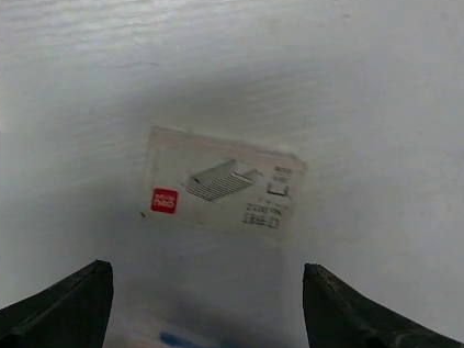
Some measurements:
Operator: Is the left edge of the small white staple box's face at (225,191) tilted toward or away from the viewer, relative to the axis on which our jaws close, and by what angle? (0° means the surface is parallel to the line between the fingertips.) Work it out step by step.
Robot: Normal (right, down, forward): [0.12, 0.28, -0.95]
Line between the fingertips: [1.00, 0.00, 0.01]
Result: 6 degrees toward.
